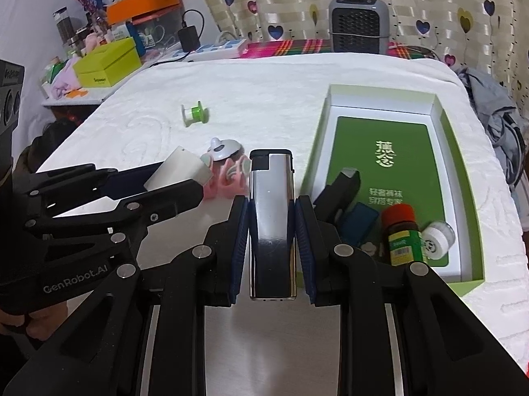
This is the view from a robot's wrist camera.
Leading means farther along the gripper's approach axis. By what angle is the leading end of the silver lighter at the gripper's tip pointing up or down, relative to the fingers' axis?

48° up

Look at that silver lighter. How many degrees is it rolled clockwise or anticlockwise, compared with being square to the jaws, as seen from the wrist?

0°

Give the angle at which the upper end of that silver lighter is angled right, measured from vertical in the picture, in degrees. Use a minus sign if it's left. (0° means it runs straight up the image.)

0

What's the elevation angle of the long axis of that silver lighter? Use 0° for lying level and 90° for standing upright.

22°

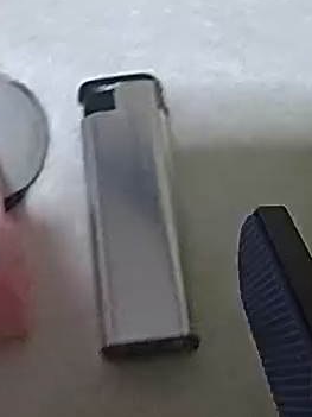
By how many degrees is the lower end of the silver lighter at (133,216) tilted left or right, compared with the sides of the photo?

6° right

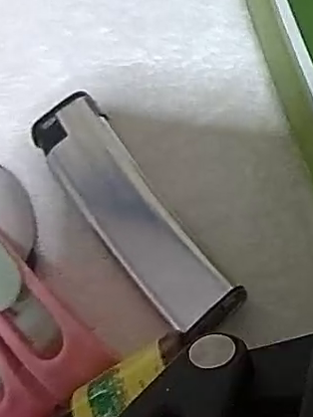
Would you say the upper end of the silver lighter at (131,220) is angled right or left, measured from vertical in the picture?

left

